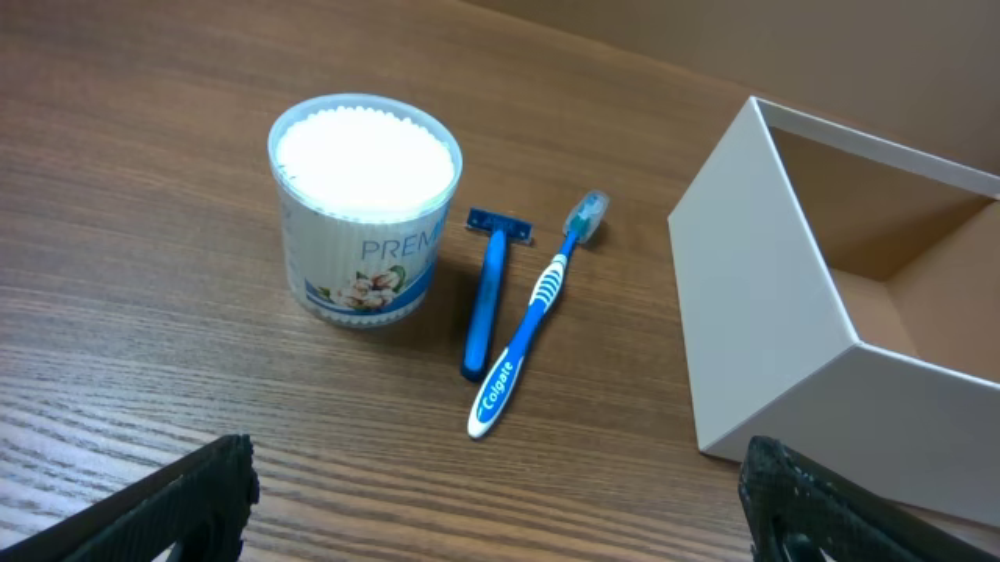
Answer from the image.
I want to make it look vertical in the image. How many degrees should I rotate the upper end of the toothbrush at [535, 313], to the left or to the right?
Turn it to the left by 27°
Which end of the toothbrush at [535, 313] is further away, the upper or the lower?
The upper end
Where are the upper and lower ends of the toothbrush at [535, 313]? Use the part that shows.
[597, 190] and [471, 437]
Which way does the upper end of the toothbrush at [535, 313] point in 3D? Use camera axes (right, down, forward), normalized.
(0.39, -0.64, 0.66)
